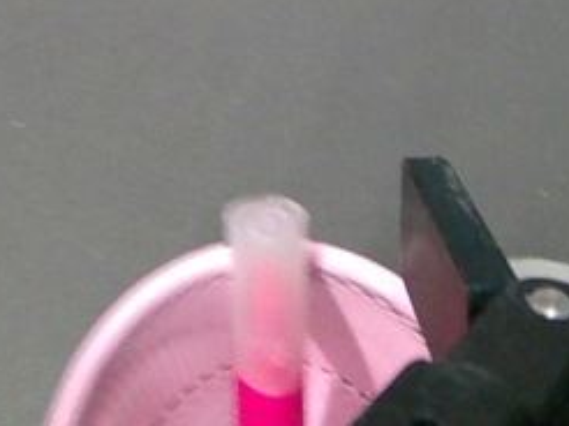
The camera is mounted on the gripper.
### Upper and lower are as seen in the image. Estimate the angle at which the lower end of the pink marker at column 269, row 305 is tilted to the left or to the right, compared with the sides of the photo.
To the right by 1 deg.

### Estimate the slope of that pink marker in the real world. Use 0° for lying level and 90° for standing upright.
54 deg.

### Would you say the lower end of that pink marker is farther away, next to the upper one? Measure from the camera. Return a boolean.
True

